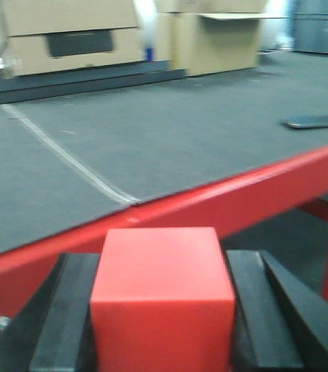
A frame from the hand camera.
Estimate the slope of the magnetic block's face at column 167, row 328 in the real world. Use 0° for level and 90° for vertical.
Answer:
82°
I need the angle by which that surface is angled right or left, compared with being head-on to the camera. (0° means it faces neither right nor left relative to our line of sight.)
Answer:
Right by 3°
